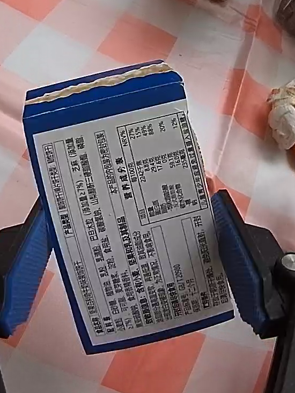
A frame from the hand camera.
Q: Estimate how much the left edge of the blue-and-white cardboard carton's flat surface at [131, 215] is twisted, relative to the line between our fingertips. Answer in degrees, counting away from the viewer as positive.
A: -3
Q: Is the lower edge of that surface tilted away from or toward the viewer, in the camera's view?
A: away from the viewer
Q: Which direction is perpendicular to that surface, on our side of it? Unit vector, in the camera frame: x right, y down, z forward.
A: [0.11, 0.10, -0.99]
